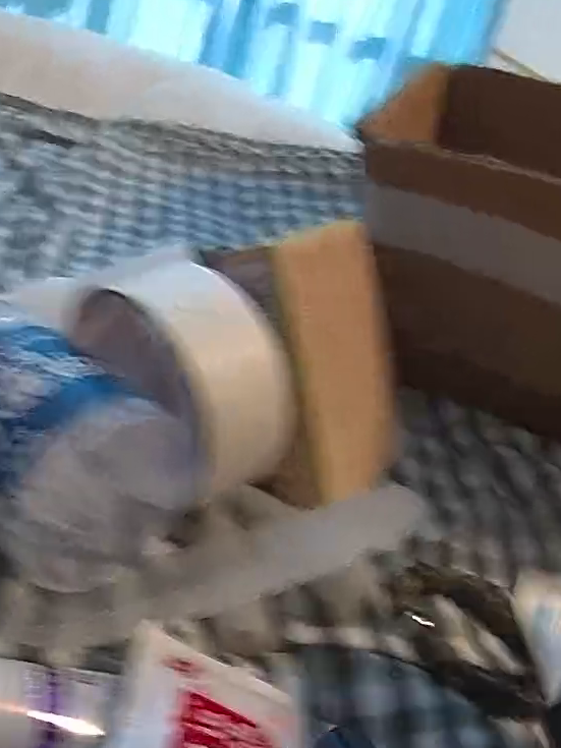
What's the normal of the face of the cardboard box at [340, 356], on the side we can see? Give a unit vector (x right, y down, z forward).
x=0.84, y=-0.03, z=-0.55
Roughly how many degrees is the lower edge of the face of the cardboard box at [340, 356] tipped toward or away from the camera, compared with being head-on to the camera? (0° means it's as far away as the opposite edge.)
Toward by 5°
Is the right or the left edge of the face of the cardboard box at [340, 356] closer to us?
Left
